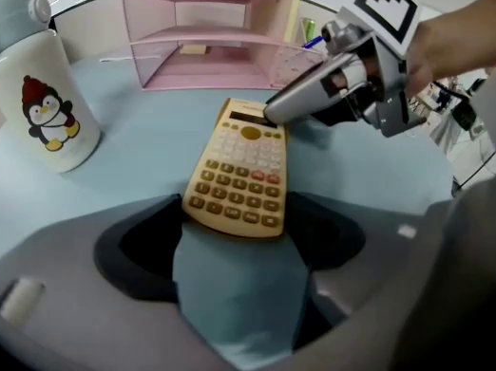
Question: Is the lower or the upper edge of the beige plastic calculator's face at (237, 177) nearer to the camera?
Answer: lower

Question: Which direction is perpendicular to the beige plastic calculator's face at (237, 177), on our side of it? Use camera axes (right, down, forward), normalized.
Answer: [0.14, -0.42, -0.90]

